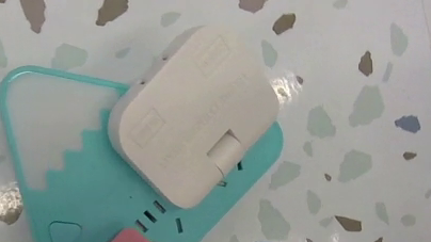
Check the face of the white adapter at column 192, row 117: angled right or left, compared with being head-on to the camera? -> right
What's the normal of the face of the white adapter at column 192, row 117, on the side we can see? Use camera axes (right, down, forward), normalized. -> x=0.49, y=0.09, z=-0.87
